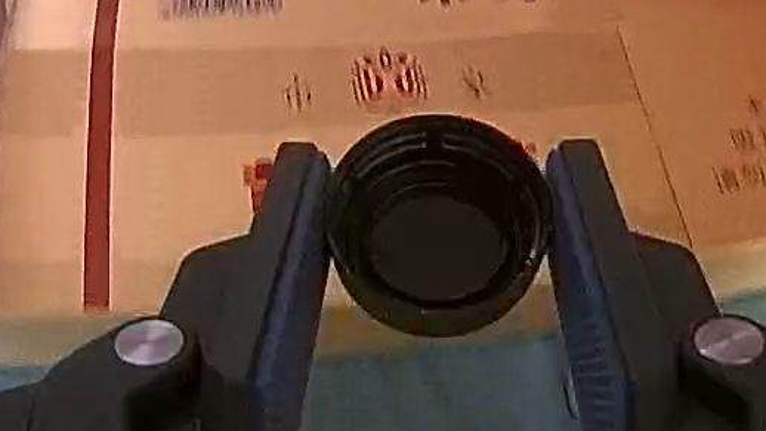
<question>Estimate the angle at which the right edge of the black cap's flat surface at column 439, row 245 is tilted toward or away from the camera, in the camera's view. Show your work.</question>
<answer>Normal (right, down, forward): [-0.01, -0.16, -0.99]
Result: away from the camera by 3 deg</answer>
